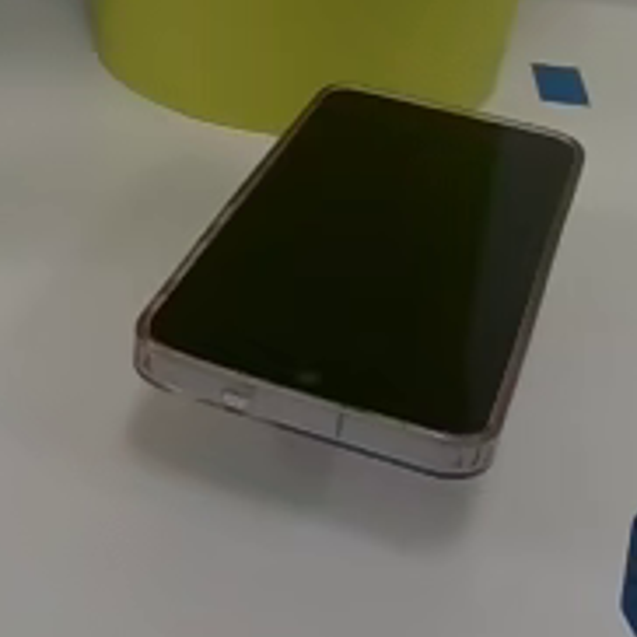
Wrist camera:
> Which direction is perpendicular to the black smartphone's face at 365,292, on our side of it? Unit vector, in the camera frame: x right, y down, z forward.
x=0.14, y=-0.82, z=-0.55
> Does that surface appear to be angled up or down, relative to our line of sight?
up
